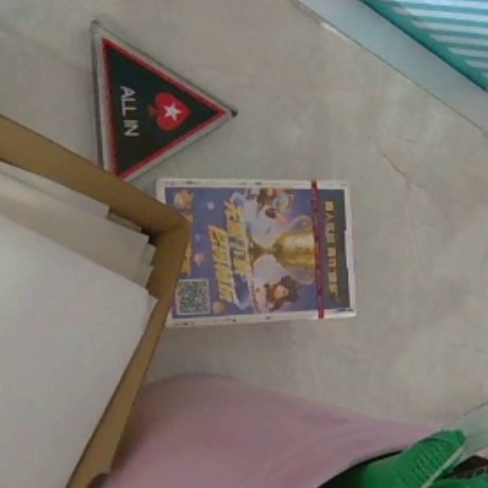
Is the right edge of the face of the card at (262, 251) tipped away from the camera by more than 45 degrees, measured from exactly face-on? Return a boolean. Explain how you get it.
Normal (right, down, forward): x=0.38, y=-0.10, z=-0.92
Result: false
